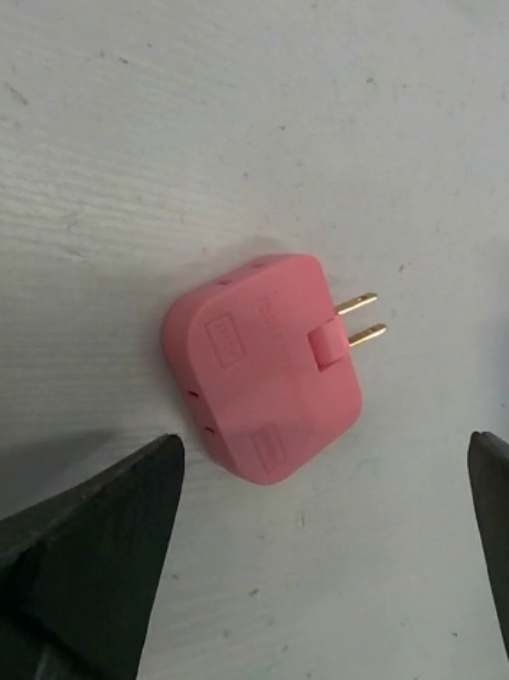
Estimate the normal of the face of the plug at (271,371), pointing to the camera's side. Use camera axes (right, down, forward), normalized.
(0.53, 0.11, -0.84)
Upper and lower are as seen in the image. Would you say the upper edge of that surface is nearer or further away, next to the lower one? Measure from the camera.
nearer
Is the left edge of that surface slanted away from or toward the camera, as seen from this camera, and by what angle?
34° toward
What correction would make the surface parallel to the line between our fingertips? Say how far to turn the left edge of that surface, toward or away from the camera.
turn it 42° away from the camera
